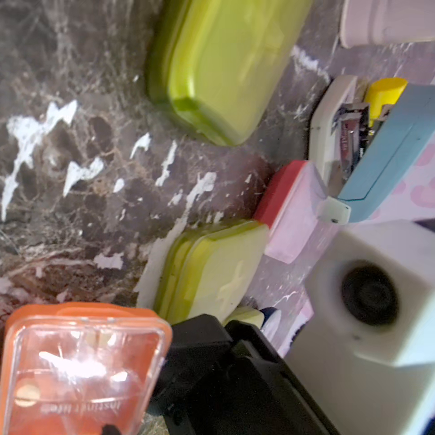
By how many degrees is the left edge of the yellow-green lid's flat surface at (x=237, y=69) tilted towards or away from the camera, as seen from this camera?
61 degrees towards

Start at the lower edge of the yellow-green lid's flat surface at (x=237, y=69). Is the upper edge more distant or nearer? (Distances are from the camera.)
nearer

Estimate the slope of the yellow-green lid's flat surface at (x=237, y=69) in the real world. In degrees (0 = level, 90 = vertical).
4 degrees

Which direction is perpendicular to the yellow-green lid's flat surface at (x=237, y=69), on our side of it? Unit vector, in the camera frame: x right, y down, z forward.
(0.85, 0.33, -0.42)

